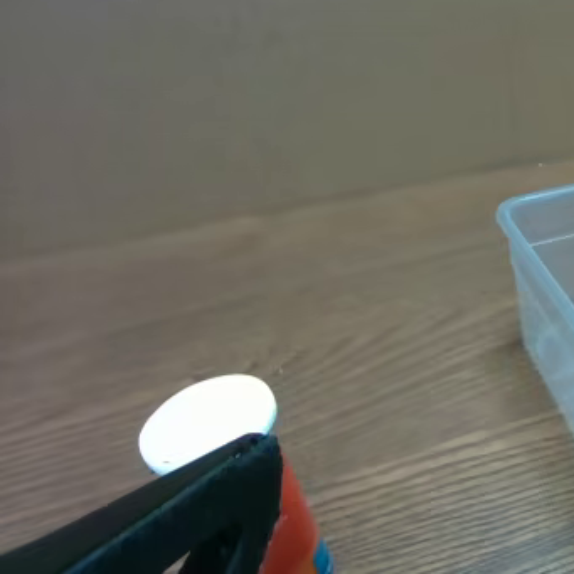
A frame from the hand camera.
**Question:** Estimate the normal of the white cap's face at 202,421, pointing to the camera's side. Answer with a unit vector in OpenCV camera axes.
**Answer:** (-0.22, -0.82, -0.52)

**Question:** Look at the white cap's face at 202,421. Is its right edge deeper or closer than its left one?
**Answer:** Closer

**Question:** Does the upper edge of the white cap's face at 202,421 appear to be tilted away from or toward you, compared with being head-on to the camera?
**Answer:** Away

